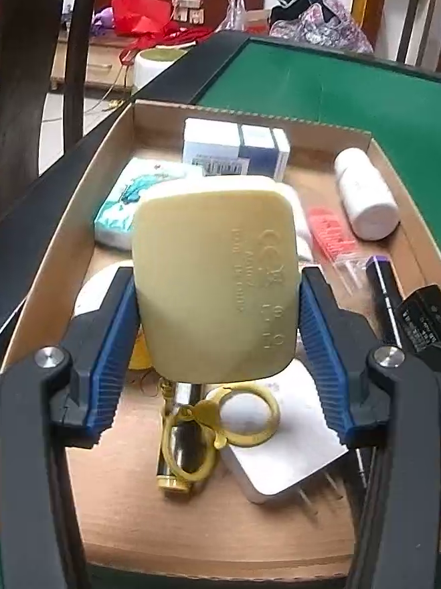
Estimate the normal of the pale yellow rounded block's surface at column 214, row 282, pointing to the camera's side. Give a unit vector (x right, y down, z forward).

[0.02, 0.31, -0.95]

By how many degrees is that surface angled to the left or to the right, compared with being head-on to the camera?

0°

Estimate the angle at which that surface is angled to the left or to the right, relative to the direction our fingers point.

0°

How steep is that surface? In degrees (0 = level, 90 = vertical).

58°

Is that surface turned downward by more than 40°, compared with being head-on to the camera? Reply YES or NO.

NO

